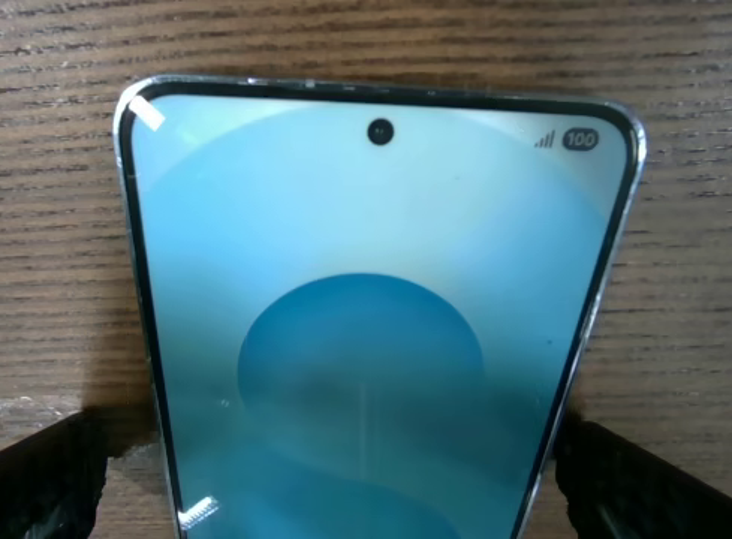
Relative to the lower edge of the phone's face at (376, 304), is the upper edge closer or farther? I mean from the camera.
closer
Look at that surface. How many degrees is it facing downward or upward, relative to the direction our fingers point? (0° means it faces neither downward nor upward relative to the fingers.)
upward by 2 degrees
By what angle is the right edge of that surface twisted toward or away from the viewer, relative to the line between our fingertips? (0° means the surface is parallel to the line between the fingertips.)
away from the viewer by 1 degree
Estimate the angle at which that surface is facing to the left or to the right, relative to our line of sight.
to the right by 5 degrees
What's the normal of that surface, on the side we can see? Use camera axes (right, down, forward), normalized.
x=0.06, y=0.40, z=-0.91
